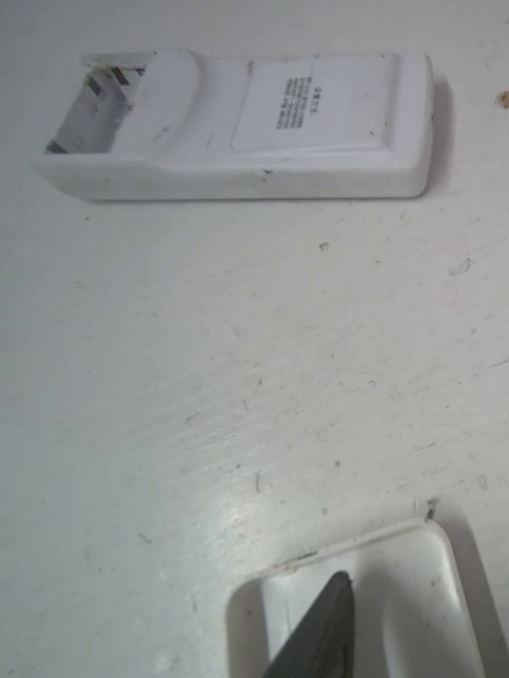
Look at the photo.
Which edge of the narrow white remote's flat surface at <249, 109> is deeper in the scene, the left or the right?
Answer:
Left
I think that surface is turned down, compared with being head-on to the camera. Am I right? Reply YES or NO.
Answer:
NO
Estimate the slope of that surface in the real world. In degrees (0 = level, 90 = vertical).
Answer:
2°
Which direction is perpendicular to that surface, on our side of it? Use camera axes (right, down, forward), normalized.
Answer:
[-0.44, -0.41, -0.80]
